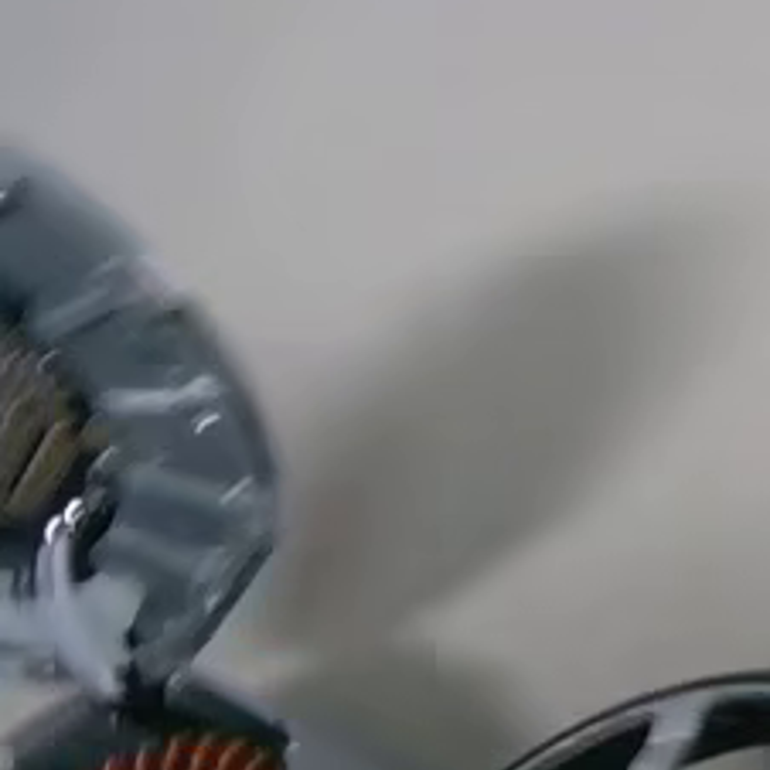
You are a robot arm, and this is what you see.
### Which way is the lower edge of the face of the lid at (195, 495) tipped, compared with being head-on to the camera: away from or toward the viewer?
Away from the viewer

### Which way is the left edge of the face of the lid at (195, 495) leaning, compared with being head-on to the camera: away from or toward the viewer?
Away from the viewer

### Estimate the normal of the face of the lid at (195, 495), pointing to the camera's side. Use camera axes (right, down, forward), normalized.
(-0.39, 0.40, -0.83)

